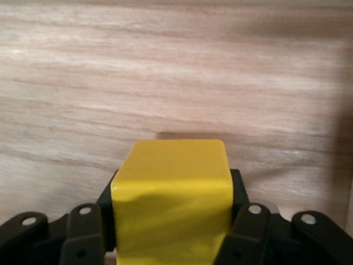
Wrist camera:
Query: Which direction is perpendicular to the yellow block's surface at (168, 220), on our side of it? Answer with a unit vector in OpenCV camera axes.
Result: x=0.00, y=0.35, z=-0.94
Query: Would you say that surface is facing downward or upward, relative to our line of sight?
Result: Downward.
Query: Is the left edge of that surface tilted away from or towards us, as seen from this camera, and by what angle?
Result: Away from us by 1°.
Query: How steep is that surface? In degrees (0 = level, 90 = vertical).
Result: 9°.
